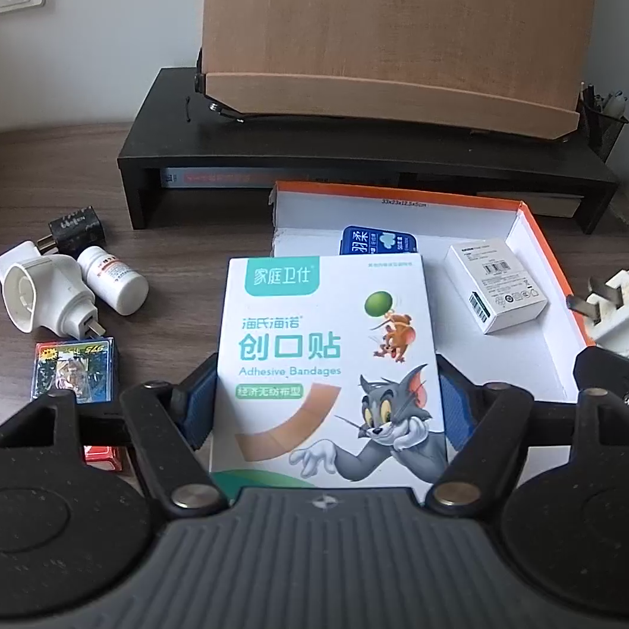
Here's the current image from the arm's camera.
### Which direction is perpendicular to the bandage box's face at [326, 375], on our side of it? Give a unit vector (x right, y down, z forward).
(-0.06, -0.47, -0.88)

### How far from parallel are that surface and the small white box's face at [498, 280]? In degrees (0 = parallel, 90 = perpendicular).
12°

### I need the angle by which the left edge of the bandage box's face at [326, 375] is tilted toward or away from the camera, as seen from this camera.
away by 2°

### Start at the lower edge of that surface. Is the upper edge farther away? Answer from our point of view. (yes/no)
yes

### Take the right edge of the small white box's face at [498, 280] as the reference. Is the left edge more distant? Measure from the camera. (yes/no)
no

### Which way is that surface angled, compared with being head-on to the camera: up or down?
up

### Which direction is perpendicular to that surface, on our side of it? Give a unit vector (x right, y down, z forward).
(0.10, -0.59, -0.80)

